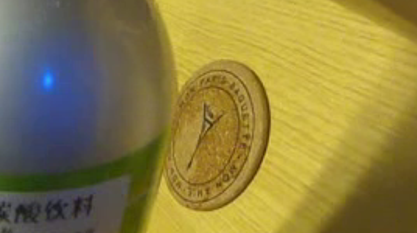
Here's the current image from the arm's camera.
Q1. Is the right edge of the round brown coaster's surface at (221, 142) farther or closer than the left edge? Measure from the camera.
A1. closer

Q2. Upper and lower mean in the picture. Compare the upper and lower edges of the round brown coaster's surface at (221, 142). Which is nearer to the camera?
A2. the lower edge

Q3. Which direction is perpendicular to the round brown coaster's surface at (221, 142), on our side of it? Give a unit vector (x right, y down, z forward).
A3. x=-0.73, y=-0.25, z=-0.63

